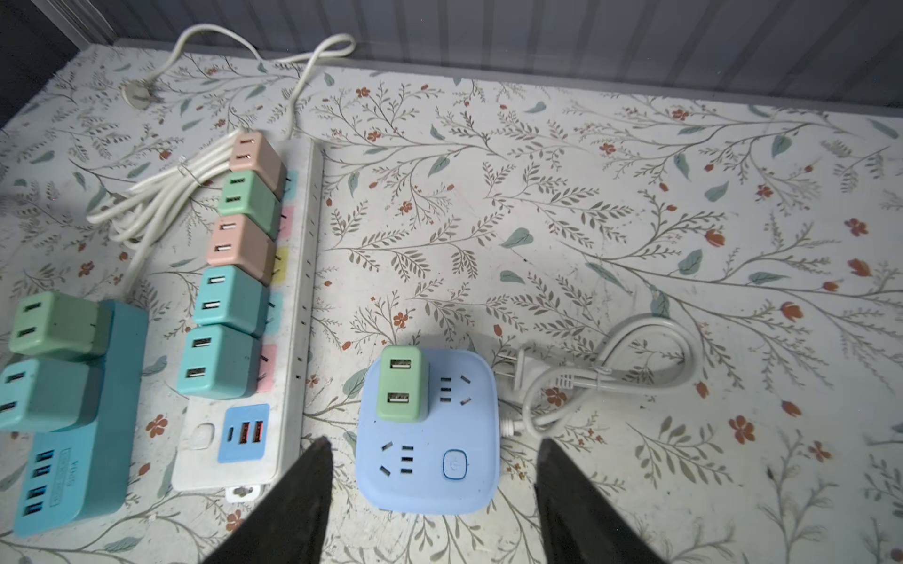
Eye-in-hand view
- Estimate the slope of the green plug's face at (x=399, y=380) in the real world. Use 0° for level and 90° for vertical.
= 3°
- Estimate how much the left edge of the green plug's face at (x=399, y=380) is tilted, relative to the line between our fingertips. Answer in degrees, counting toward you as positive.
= -3
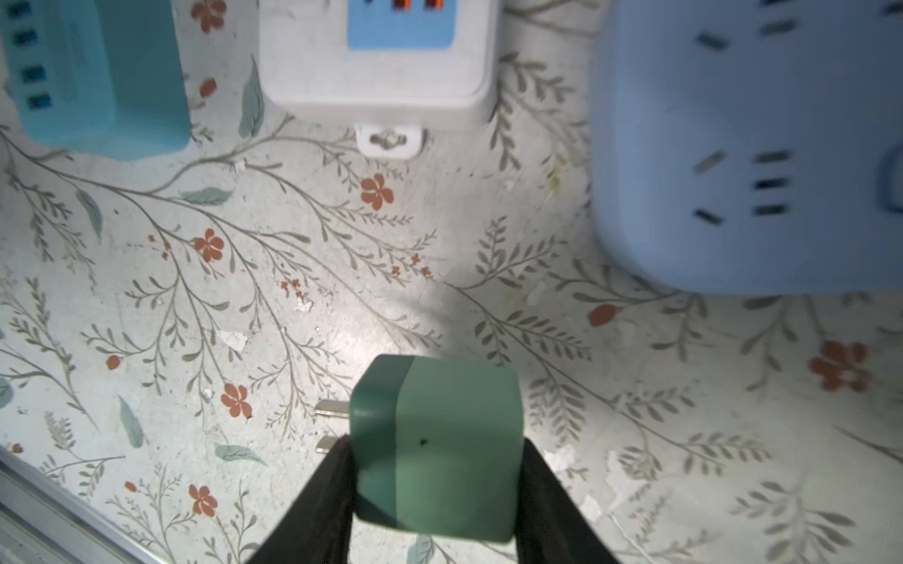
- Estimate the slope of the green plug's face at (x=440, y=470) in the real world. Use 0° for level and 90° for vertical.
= 6°
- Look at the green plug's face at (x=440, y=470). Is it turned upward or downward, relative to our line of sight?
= down
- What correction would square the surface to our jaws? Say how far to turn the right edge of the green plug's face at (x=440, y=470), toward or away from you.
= turn it 8° away from me
